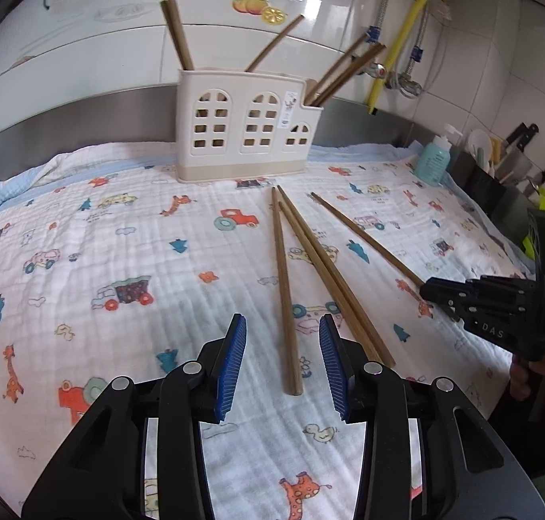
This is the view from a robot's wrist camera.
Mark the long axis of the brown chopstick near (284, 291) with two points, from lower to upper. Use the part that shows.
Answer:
(296, 395) and (273, 187)
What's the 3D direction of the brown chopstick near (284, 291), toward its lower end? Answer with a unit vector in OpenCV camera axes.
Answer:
(0.06, 0.73, -0.68)
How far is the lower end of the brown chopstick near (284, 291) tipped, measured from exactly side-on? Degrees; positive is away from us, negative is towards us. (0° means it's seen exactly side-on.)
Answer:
-43
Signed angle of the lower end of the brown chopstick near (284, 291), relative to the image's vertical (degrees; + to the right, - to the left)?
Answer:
7
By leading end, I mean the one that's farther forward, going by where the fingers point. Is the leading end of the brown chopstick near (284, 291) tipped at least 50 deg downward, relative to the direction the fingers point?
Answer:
no
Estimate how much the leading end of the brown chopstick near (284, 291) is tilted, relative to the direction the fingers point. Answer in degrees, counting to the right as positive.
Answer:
-6
